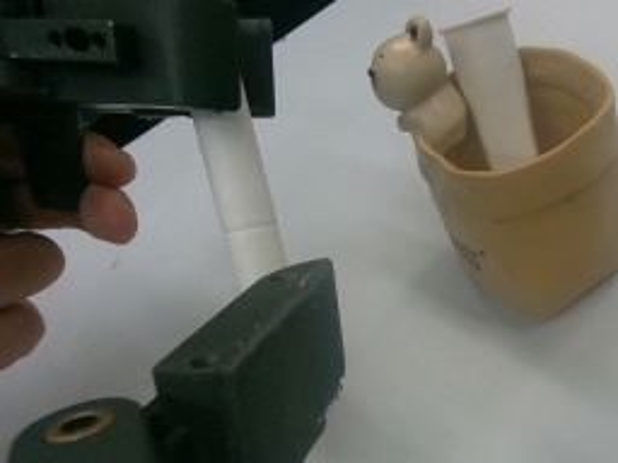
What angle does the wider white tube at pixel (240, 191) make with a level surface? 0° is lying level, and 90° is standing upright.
57°
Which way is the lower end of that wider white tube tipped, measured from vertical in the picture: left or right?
Right
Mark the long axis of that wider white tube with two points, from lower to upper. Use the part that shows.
(267, 282) and (211, 91)
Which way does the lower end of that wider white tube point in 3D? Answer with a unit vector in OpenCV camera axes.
x=0.22, y=0.97, z=0.13
